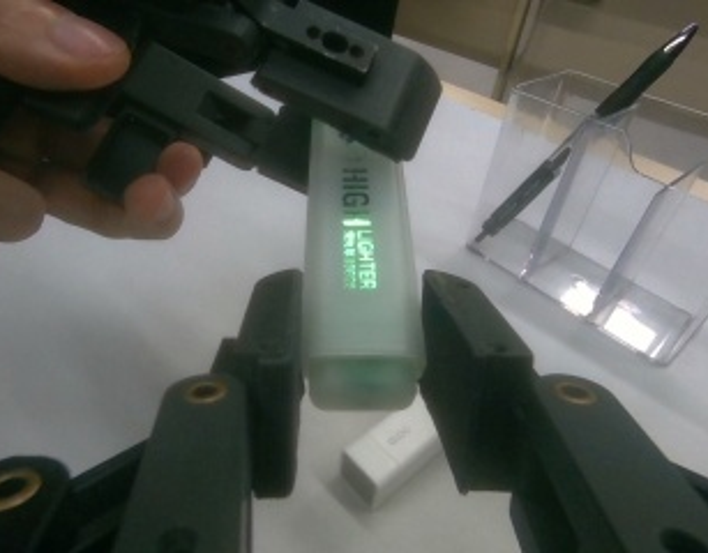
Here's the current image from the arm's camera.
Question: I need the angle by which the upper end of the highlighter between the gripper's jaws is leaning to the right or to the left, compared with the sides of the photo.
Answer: To the left by 4 degrees.

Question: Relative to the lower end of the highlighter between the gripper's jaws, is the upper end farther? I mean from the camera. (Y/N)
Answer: Y

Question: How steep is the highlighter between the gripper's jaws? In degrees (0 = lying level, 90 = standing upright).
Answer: 15 degrees.

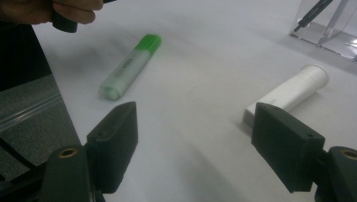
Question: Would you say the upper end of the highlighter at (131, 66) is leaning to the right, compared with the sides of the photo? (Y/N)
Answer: Y

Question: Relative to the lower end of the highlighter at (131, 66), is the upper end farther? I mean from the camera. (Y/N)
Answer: Y

